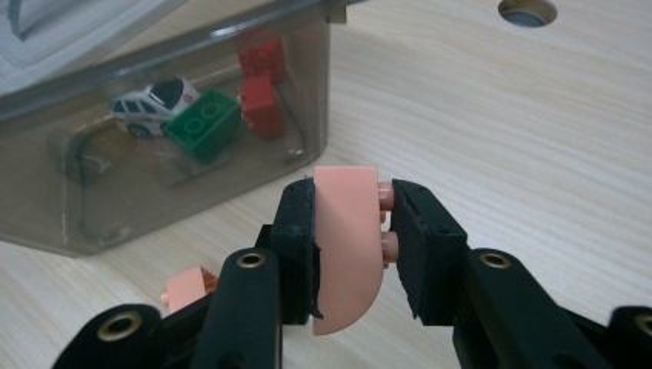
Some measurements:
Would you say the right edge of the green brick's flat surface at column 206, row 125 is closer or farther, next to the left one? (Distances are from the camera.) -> farther
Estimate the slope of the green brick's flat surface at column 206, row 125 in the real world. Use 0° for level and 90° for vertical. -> 85°
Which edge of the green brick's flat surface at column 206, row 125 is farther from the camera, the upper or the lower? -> lower
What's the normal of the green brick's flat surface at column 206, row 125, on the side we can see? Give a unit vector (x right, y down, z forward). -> [0.44, 0.80, -0.40]
